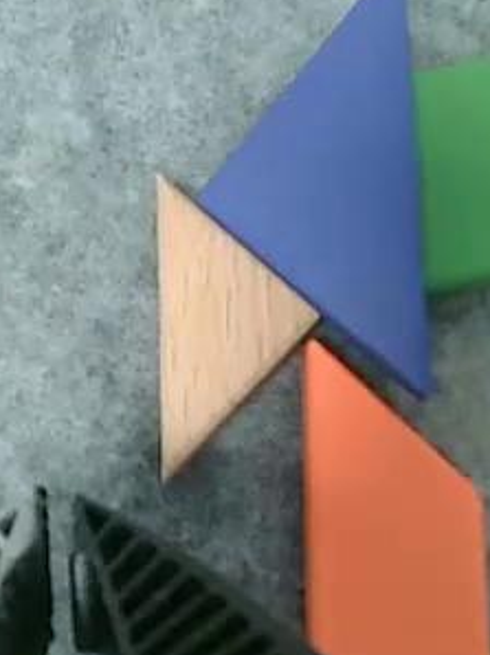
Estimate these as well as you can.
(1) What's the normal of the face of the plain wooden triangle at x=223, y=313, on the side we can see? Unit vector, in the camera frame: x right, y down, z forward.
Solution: x=0.14, y=-0.21, z=-0.97
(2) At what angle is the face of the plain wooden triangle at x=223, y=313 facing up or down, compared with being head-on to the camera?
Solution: Up by 13 degrees
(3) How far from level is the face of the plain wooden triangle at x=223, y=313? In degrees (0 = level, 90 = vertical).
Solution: 2 degrees
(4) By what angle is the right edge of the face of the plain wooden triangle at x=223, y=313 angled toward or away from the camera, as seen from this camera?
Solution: Away from the camera by 7 degrees
